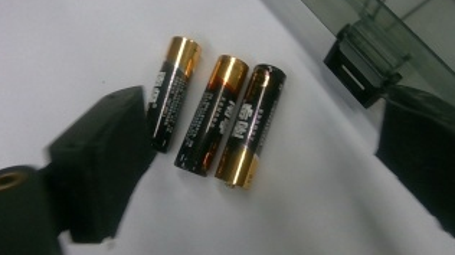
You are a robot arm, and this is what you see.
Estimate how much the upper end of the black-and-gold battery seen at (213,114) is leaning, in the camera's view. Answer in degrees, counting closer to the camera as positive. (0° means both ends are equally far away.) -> -7
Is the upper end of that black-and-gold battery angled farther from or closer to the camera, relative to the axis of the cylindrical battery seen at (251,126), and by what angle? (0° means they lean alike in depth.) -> 0 degrees
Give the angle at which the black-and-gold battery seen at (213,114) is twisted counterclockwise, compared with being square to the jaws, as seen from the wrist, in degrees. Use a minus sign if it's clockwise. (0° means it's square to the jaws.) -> -23
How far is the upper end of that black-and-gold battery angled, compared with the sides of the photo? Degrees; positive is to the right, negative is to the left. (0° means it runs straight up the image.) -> 22
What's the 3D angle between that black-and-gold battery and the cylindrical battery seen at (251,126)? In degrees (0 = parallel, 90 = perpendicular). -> 2 degrees
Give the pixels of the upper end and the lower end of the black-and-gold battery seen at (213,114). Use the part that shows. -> (236,58) and (190,171)
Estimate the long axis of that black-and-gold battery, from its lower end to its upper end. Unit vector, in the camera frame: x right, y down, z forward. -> [0.36, -0.93, 0.10]
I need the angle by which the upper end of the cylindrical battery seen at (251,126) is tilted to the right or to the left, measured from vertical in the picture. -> 19 degrees to the right
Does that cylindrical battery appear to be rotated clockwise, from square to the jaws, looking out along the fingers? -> yes
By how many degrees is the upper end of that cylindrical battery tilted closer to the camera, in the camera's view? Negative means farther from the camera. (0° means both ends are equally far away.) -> -7
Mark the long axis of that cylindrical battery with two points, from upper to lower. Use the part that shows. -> (272,66) and (231,186)
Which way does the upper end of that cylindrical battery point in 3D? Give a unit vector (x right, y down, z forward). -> [0.33, -0.94, 0.10]
